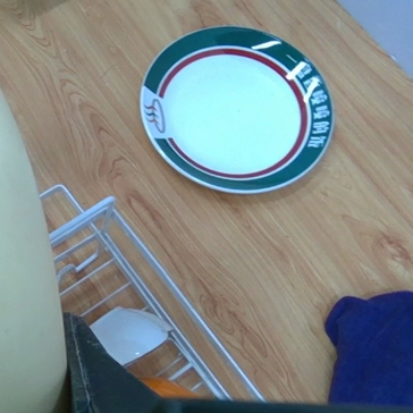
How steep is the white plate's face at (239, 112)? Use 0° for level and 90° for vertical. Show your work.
Normal (right, down, forward): (0.26, -0.35, -0.90)
Up: (0.29, -0.38, -0.88)
Result: 2°

